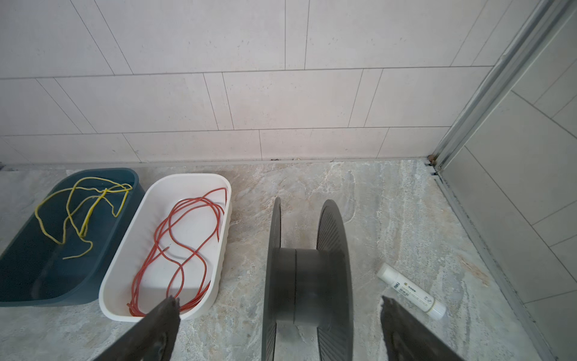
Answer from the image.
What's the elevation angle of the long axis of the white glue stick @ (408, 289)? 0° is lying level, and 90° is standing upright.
0°.

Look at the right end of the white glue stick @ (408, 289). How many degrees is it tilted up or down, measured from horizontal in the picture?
37° down.

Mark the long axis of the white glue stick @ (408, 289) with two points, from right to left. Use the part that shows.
(443, 315) and (380, 268)

